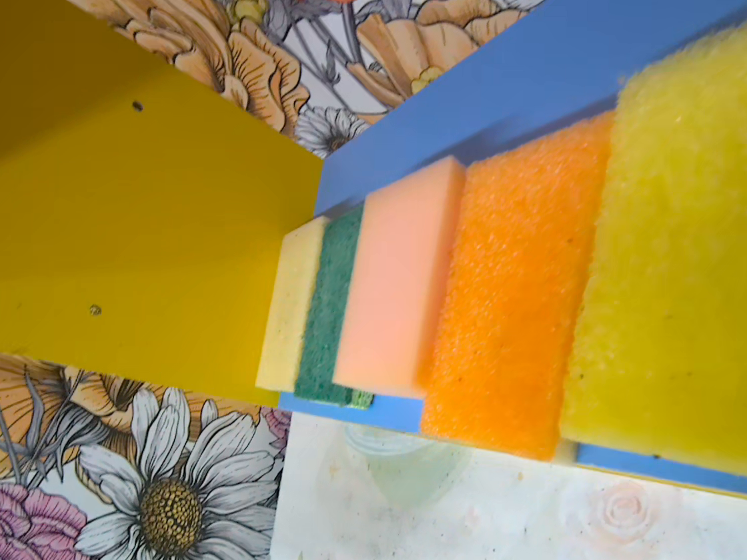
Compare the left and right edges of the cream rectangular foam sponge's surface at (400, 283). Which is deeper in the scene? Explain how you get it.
Normal (right, down, forward): [-0.80, -0.33, -0.50]
Result: The left edge.
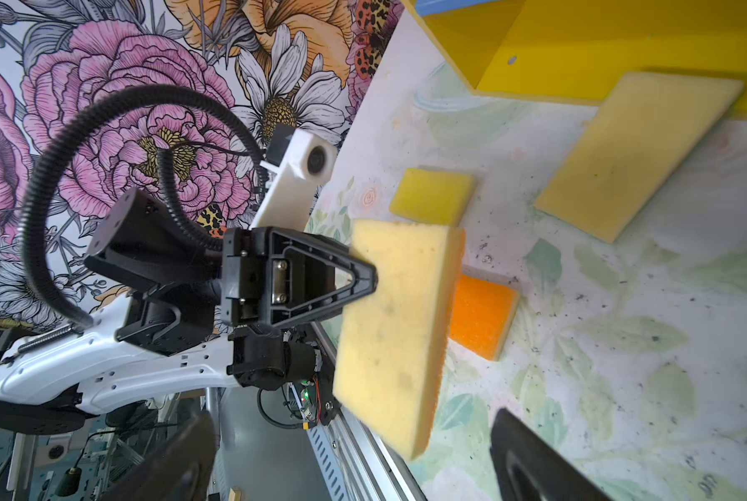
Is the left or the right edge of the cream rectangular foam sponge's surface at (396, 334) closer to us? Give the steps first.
Normal (right, down, forward): [-0.68, -0.05, -0.73]
Result: The right edge.
